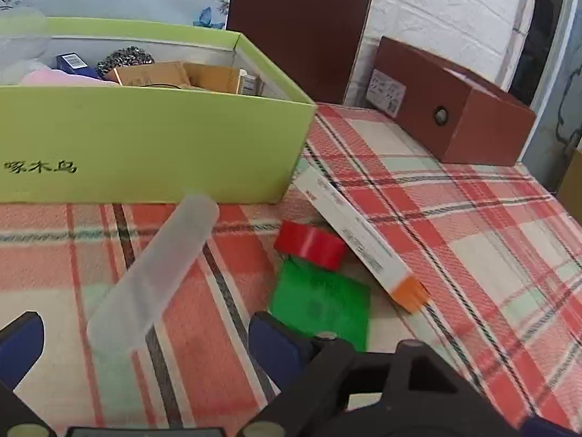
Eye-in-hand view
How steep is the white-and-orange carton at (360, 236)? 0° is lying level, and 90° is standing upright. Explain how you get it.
Ends: upper (295, 167); lower (420, 309)
Axis, lower to upper (right, down, forward): x=-0.53, y=-0.62, z=0.58
Up: x=0.34, y=-0.74, z=-0.58
Result: 3 degrees
